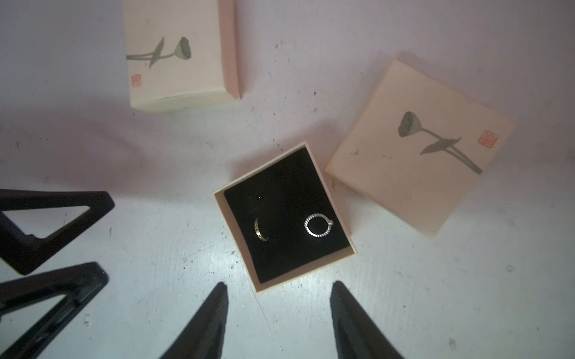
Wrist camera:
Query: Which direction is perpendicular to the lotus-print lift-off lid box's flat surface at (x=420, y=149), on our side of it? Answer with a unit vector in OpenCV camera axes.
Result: x=-0.09, y=-0.03, z=-1.00
